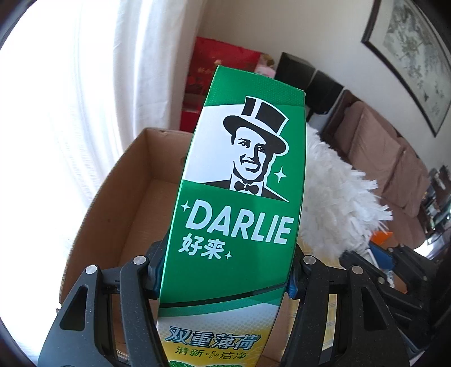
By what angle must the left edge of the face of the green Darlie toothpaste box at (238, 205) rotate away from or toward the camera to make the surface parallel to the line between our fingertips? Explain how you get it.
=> Normal (right, down, forward): [0.05, -0.17, -0.98]
Line between the fingertips: [1.00, 0.01, 0.02]
Result: Turn it away from the camera by 2°.
